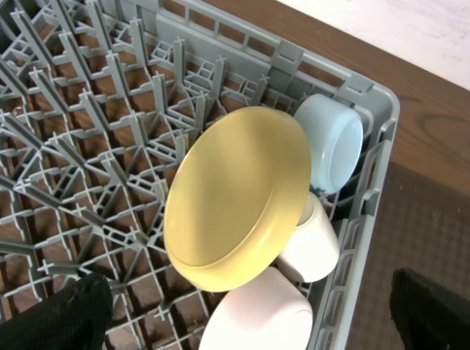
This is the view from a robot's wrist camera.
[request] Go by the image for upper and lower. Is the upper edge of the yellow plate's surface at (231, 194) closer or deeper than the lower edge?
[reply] deeper
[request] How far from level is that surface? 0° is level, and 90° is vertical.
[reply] 56°
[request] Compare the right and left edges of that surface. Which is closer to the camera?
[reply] right
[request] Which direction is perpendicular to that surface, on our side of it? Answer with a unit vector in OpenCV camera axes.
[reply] [-0.70, -0.40, -0.59]
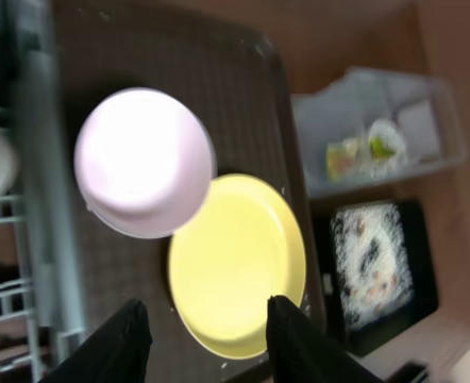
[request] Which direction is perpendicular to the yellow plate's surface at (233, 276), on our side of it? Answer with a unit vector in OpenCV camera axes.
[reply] [0.64, -0.14, -0.75]
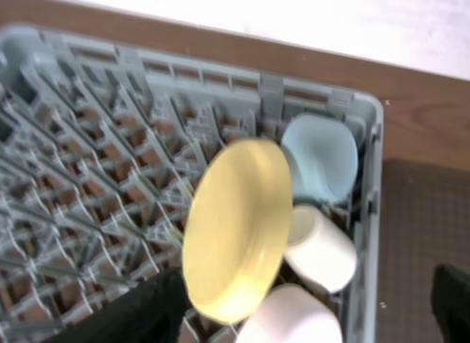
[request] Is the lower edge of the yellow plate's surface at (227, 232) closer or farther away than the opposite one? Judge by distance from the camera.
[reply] closer
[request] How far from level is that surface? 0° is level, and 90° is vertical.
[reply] 56°
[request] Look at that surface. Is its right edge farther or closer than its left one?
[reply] closer
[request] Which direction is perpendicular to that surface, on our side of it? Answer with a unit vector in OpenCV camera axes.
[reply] [-0.86, -0.29, -0.43]
